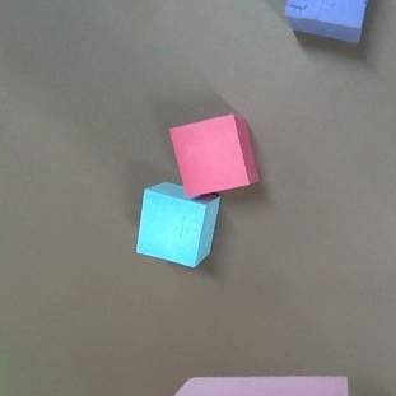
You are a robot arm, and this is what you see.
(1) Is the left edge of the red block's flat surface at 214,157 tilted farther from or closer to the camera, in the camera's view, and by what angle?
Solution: Farther by 13 degrees.
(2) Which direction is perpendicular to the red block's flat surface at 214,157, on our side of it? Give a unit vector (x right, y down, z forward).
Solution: x=-0.26, y=0.11, z=-0.96
